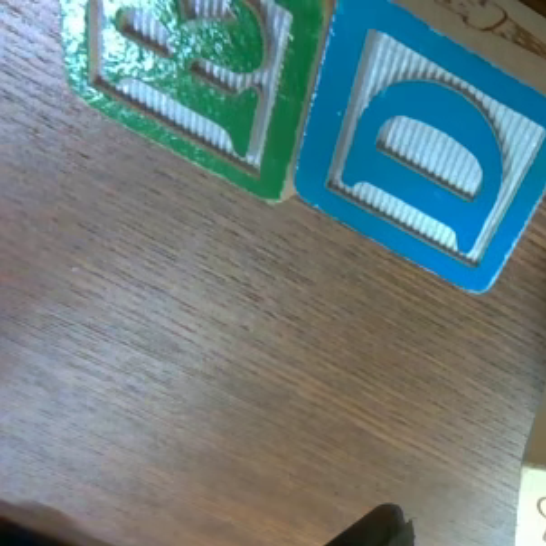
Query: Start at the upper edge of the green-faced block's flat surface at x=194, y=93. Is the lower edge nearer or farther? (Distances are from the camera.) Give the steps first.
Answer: Normal (right, down, forward): [-0.53, 0.52, -0.67]
Result: Farther
